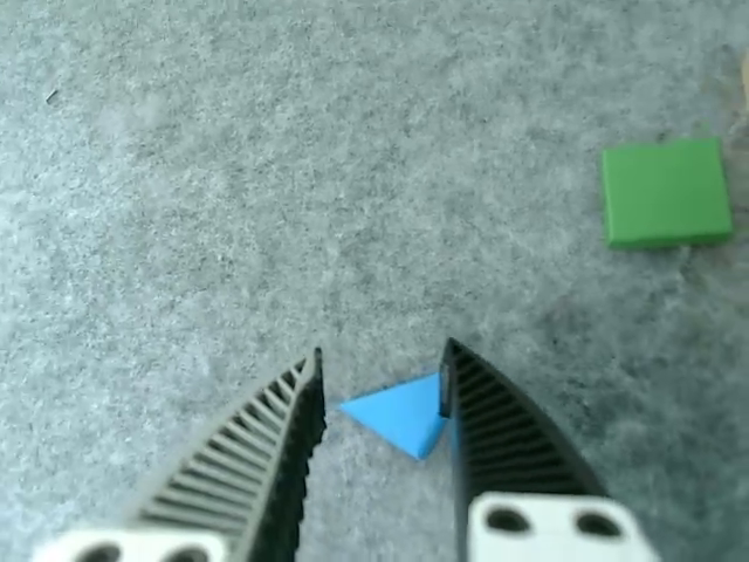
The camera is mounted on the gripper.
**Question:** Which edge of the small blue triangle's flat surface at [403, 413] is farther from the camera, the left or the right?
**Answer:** left

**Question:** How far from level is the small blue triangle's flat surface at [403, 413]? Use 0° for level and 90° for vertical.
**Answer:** 1 degree

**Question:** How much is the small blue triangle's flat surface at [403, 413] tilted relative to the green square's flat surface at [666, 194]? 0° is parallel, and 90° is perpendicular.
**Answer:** 3 degrees

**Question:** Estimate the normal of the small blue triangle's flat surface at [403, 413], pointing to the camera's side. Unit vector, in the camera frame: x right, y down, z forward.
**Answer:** x=-0.28, y=-0.29, z=-0.92

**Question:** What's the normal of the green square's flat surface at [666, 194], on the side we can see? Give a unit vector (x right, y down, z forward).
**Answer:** x=-0.32, y=-0.29, z=-0.90

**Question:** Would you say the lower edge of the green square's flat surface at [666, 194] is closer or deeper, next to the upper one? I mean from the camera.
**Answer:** closer

